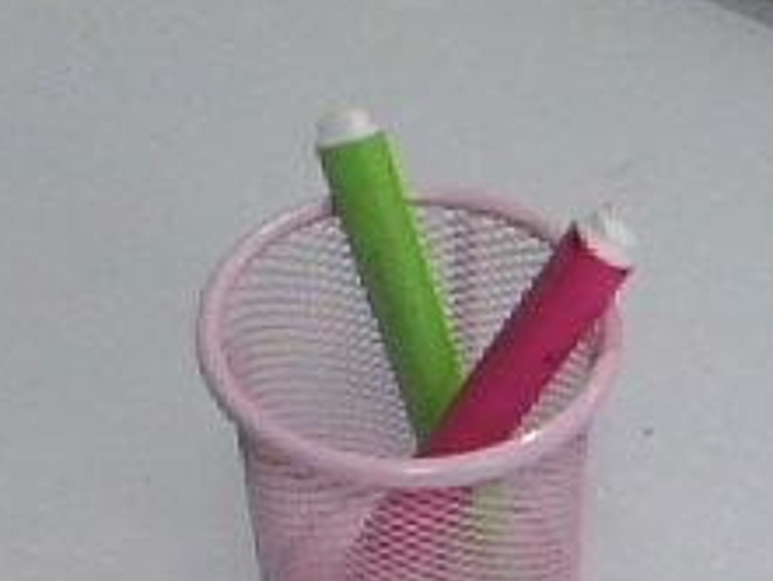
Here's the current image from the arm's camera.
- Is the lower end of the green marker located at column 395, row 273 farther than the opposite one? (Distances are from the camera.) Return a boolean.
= True
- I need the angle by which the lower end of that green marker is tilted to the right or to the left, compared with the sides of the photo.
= Right by 19 degrees
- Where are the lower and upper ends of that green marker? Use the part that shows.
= column 447, row 428 and column 340, row 110
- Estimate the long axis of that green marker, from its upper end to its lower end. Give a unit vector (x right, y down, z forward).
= (0.29, 0.86, 0.41)
